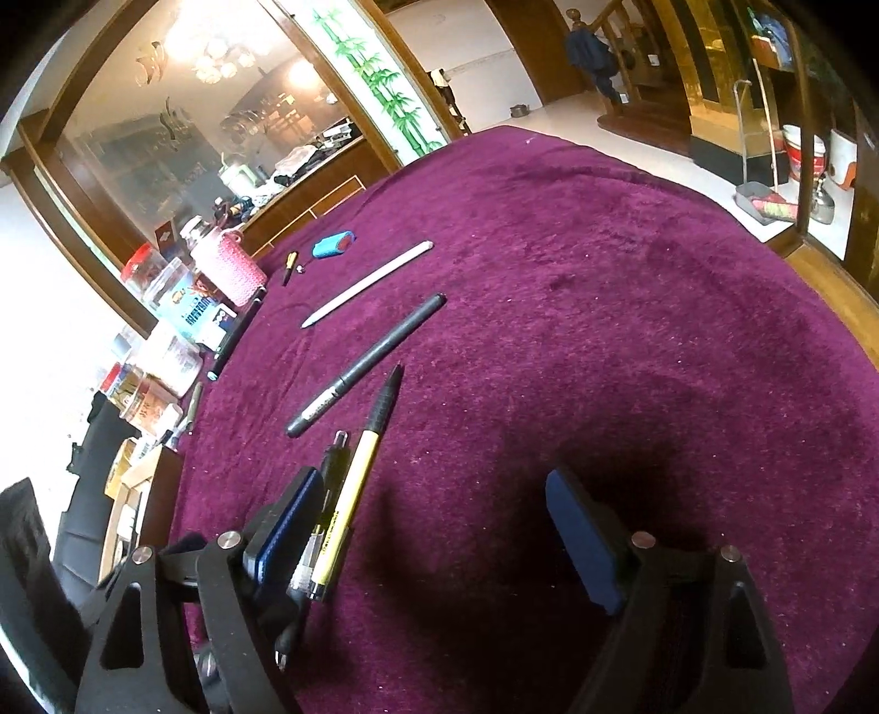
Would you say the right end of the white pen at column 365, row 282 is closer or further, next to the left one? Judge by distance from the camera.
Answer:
closer
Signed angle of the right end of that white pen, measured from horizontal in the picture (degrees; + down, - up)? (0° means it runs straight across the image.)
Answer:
-33
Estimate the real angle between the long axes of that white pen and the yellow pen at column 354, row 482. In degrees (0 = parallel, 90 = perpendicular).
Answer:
60°
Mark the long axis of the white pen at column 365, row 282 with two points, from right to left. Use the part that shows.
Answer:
column 432, row 241 and column 301, row 327
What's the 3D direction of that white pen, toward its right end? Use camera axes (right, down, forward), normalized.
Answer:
x=0.86, y=-0.48, z=-0.16
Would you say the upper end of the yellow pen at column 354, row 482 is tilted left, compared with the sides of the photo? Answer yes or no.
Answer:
no
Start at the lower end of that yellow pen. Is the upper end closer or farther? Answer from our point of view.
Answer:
farther
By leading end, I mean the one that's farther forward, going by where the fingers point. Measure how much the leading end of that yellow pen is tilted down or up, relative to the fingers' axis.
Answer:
43° up
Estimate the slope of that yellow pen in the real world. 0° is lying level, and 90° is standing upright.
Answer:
1°
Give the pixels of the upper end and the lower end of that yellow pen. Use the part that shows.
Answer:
column 400, row 363 and column 313, row 599
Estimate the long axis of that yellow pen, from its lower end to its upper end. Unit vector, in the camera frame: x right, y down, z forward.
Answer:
x=0.26, y=-0.78, z=0.57
